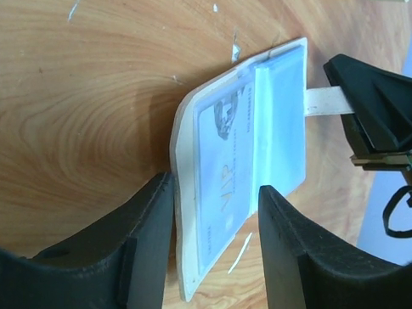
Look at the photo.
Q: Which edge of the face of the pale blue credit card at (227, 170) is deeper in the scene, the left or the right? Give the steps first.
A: Normal (right, down, forward): x=0.83, y=0.20, z=-0.52
Result: the right edge
